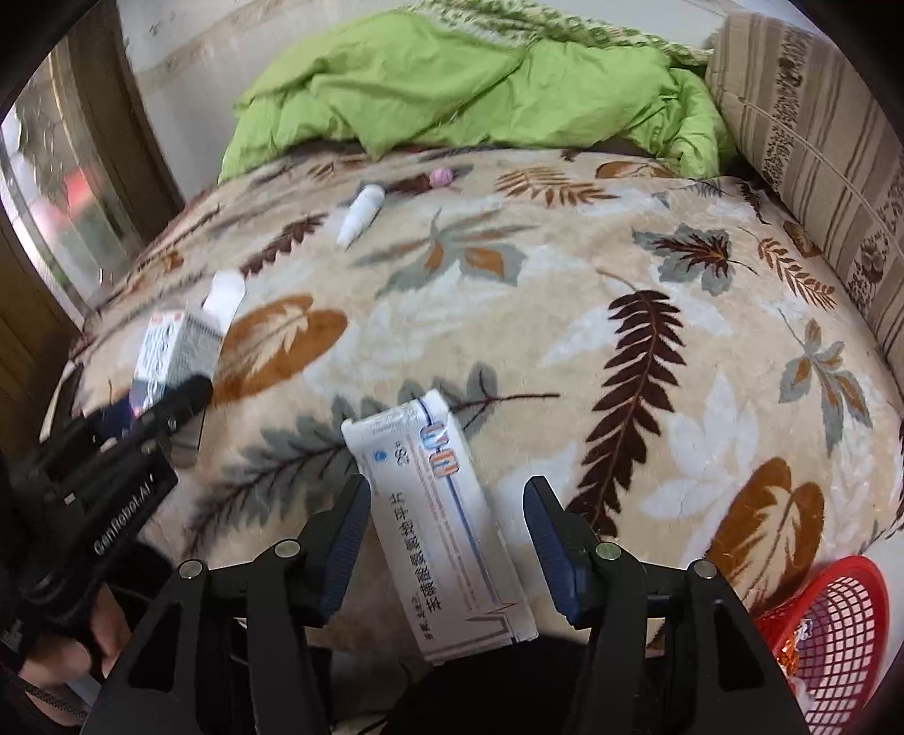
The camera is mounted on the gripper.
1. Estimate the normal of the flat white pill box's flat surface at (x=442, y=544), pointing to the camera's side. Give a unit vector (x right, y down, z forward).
x=-0.06, y=-0.44, z=-0.90
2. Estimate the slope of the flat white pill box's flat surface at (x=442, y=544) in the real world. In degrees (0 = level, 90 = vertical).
14°
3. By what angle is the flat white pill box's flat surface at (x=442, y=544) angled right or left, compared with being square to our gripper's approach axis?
left by 6°
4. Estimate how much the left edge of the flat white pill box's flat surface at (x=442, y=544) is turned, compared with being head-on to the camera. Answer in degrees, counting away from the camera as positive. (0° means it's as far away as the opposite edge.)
5
